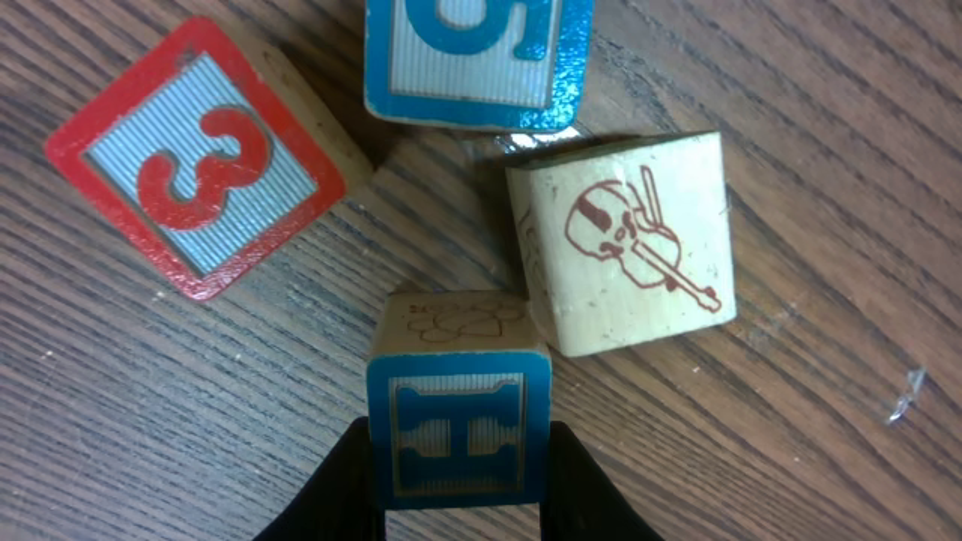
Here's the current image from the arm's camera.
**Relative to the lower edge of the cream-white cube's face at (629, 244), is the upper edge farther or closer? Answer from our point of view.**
Closer.

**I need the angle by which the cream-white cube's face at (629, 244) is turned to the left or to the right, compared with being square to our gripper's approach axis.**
5° right.

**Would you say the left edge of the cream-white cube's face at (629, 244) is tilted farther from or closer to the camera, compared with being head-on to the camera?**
Closer.

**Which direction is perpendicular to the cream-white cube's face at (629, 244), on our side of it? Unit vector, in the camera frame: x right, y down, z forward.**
[0.08, 0.23, -0.97]

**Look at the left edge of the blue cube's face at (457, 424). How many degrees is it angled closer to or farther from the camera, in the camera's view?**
2° closer.

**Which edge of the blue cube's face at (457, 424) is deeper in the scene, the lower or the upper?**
Lower.

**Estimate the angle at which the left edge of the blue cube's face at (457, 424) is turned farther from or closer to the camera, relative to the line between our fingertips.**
4° closer.

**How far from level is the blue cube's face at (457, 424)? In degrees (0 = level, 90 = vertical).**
1°.

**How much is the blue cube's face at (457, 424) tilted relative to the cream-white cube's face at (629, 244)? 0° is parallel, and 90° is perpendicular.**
2°.

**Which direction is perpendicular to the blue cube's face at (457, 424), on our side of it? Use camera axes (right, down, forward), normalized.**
[0.08, 0.26, -0.96]

